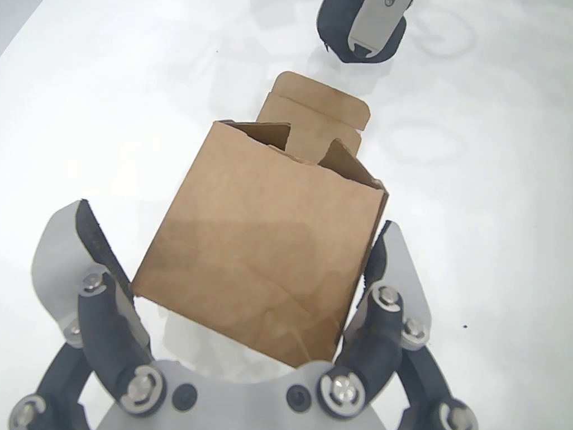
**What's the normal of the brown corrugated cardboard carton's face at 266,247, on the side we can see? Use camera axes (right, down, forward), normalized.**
(0.20, -0.28, -0.94)

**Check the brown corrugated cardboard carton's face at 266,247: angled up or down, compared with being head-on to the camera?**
up

